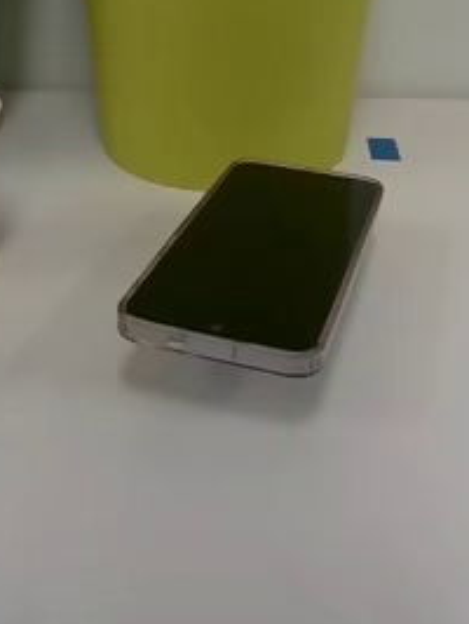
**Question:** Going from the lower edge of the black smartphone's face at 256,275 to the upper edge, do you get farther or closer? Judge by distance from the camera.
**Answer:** farther

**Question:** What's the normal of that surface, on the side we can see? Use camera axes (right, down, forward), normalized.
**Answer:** [0.04, -0.84, -0.55]

